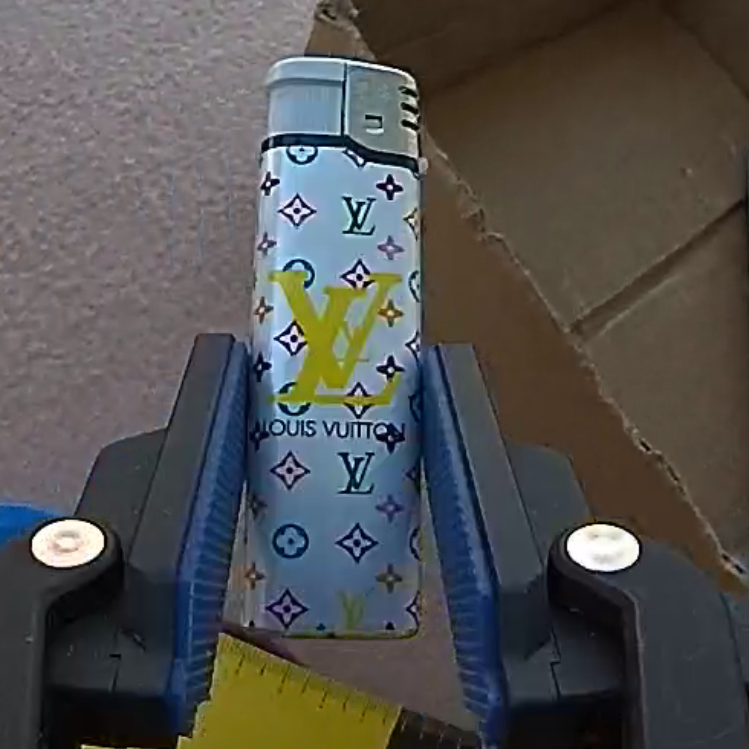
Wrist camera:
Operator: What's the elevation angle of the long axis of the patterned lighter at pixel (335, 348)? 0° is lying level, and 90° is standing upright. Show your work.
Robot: Ends: upper (342, 57); lower (328, 636)
Axis, lower to upper (right, down, forward): [0.01, -0.97, 0.23]
Up: [0.27, -0.33, -0.91]
Result: 6°.
